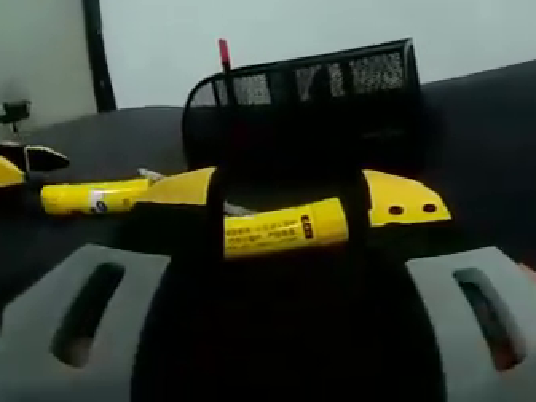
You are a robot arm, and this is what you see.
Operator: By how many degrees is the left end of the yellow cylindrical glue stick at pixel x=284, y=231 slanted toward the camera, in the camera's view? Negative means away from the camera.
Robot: -4
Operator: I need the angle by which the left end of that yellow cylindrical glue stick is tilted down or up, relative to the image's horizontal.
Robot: 9° down.
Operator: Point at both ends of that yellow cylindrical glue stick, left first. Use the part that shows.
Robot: x=222, y=238 and x=345, y=220
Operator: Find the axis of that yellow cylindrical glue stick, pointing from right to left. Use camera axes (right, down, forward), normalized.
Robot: x=-0.98, y=0.16, z=0.09
